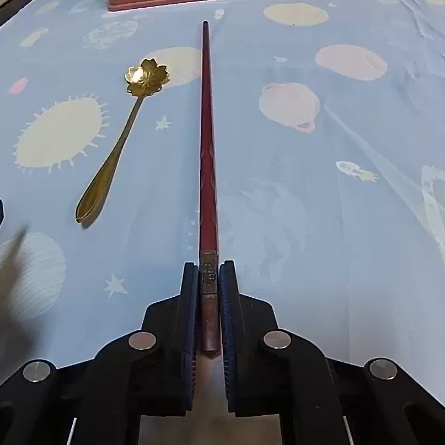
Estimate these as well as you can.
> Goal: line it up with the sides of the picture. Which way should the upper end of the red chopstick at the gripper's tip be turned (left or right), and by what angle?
turn it 1° right
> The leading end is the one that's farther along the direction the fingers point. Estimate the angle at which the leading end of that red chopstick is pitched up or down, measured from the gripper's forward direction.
37° up
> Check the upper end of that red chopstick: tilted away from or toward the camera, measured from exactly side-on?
away
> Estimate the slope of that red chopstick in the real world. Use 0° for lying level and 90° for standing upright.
2°
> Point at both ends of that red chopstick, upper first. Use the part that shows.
(205,21) and (210,357)
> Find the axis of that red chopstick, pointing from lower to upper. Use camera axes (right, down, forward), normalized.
[-0.04, -0.84, 0.54]
